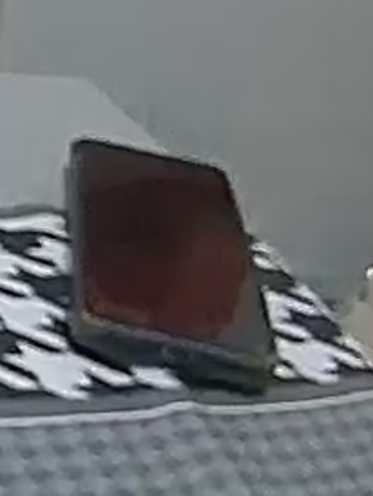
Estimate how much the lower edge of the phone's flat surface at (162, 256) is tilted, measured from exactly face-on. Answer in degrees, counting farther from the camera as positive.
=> -63
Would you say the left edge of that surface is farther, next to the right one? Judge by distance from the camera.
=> No
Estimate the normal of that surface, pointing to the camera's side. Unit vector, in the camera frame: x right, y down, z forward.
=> x=0.25, y=-0.87, z=-0.42
